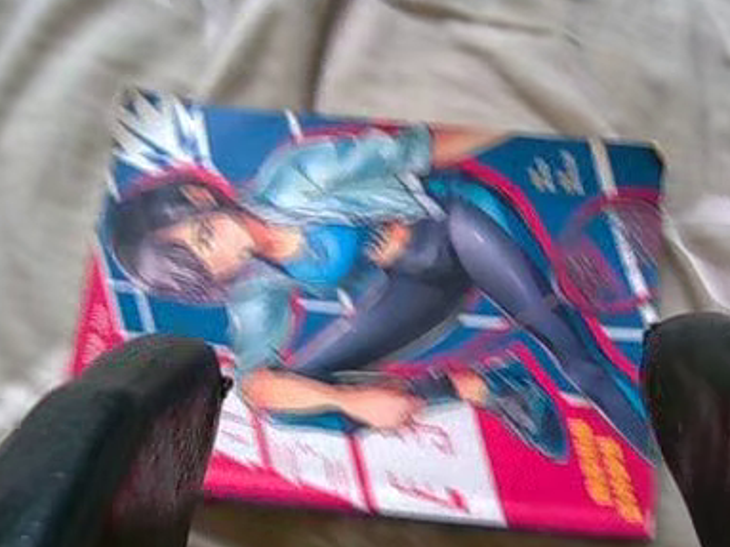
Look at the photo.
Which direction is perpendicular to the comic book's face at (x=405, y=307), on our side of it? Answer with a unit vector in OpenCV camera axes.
[-0.11, -0.28, -0.95]
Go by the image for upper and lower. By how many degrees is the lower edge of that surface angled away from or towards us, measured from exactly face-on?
towards us by 14 degrees
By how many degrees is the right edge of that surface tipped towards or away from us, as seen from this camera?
towards us by 3 degrees
